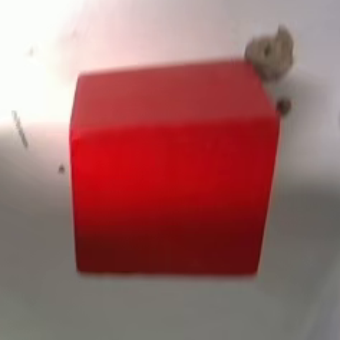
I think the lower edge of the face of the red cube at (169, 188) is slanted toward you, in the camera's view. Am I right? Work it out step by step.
Normal (right, down, forward): x=0.08, y=0.38, z=-0.92
Result: no

